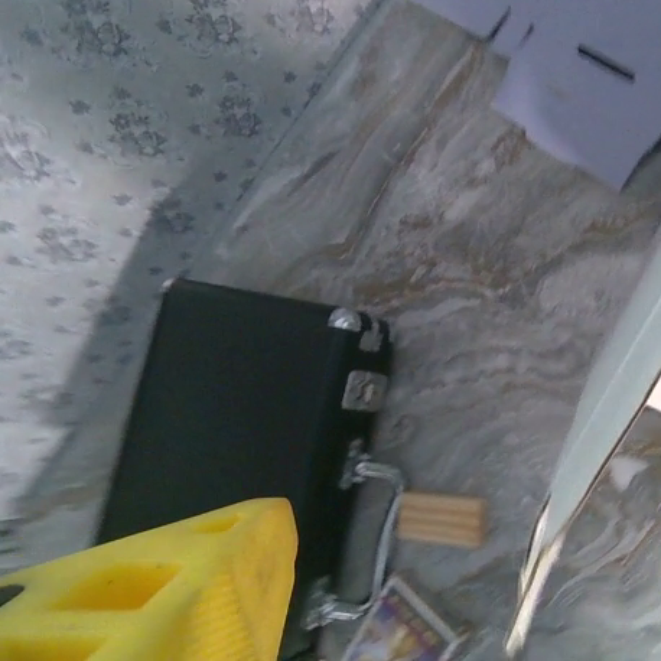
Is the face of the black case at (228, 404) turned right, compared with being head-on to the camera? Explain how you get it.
Normal (right, down, forward): x=-0.64, y=-0.17, z=-0.75
Result: No.
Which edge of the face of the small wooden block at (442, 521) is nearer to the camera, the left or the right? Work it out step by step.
Normal (right, down, forward): x=-0.64, y=-0.18, z=-0.74
Result: Right.
